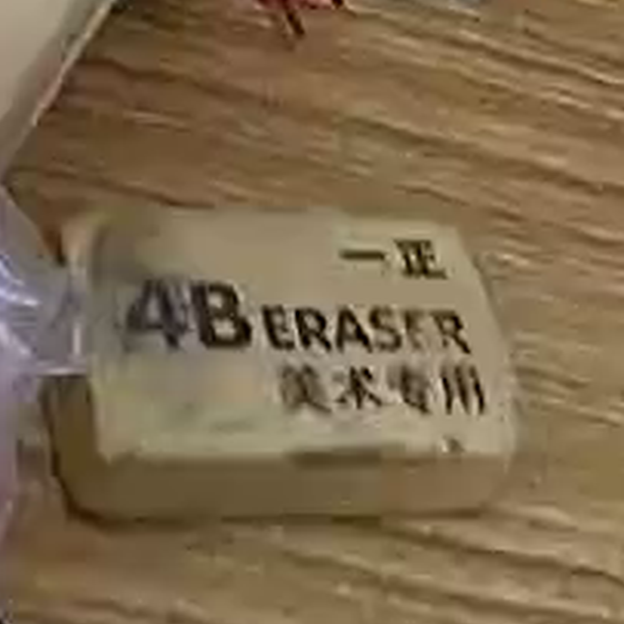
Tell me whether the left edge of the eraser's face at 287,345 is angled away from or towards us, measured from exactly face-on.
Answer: towards
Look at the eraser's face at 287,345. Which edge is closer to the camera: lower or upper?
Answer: lower
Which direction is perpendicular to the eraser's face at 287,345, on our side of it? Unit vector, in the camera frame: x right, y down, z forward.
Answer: [0.38, -0.57, -0.73]
